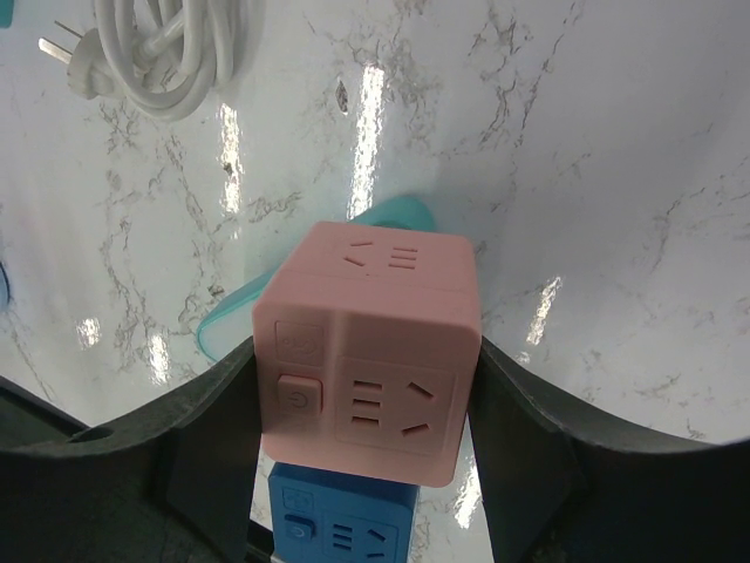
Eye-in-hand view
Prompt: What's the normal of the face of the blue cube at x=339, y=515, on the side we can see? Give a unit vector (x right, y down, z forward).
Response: [-0.25, 0.37, -0.89]

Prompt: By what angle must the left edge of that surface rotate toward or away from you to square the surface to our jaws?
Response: Turn it 15 degrees toward me.

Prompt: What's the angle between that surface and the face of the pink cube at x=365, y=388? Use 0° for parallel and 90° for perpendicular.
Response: 8 degrees.

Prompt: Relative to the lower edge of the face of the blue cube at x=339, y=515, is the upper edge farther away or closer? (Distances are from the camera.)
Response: Closer.

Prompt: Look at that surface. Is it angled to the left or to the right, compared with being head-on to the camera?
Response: To the left.

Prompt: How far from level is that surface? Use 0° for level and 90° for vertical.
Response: 10 degrees.

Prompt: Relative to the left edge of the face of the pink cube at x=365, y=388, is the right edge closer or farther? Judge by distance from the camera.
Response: Closer.

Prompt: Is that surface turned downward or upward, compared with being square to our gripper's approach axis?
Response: Upward.

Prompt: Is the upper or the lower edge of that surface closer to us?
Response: The upper edge.

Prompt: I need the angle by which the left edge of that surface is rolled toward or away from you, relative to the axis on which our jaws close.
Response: 7 degrees away from me.

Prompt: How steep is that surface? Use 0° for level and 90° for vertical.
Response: 18 degrees.

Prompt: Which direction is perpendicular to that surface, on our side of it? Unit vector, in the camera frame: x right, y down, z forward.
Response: [-0.11, 0.40, -0.91]

